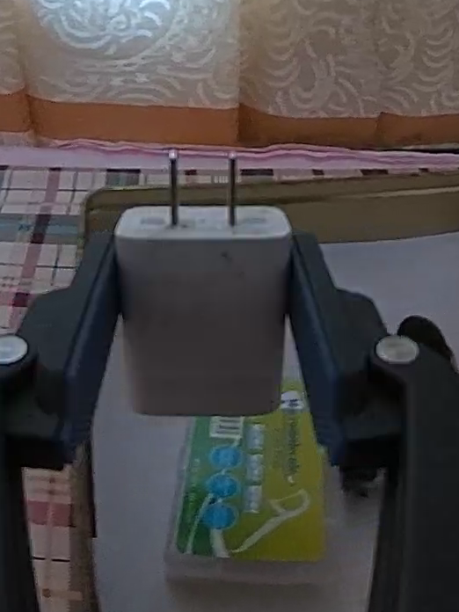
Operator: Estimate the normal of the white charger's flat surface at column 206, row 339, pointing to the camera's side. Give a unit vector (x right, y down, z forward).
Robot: x=-0.01, y=0.51, z=-0.86
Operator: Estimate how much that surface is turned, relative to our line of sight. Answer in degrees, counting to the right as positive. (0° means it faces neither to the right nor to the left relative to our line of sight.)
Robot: -4
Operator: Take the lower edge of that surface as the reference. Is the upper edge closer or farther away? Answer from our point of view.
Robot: Closer.
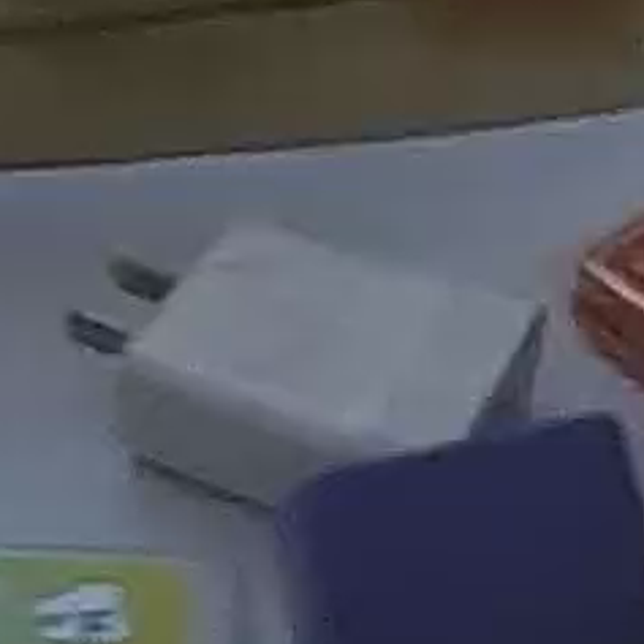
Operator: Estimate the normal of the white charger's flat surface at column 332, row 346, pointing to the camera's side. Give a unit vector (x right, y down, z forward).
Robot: x=-0.04, y=-0.69, z=-0.73
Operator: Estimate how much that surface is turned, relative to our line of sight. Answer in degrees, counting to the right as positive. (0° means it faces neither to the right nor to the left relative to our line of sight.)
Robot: -3
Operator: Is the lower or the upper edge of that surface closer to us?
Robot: The lower edge.
